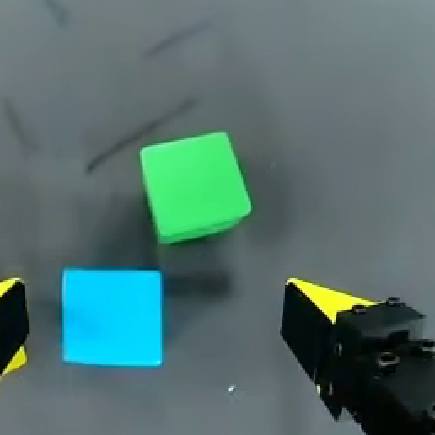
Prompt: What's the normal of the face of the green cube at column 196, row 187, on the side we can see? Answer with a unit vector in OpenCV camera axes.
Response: x=0.17, y=-0.17, z=-0.97

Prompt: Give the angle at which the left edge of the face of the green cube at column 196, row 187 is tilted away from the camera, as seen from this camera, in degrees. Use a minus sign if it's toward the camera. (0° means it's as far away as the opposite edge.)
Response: -7

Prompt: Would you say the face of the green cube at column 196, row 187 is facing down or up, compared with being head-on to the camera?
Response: up

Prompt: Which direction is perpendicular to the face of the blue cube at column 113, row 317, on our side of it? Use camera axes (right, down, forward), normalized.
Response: x=0.16, y=-0.17, z=-0.97

